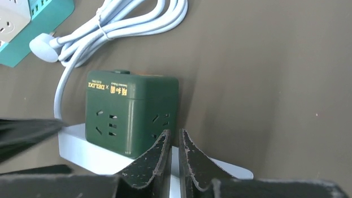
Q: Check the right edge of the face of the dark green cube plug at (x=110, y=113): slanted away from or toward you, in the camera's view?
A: Toward
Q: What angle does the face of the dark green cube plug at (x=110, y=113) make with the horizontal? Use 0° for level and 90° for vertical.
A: 14°
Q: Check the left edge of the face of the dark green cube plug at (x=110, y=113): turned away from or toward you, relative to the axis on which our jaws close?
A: Away
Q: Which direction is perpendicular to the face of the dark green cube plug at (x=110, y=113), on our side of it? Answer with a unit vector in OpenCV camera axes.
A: [-0.50, 0.04, -0.86]
